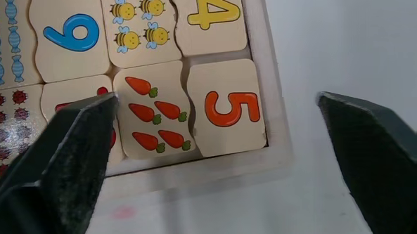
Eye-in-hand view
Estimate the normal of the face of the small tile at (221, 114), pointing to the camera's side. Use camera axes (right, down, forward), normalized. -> (0.13, 0.13, -0.98)
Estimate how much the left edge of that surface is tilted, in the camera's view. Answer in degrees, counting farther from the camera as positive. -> -10
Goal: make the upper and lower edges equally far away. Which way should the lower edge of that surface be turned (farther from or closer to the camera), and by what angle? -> Turn it 7° closer to the camera
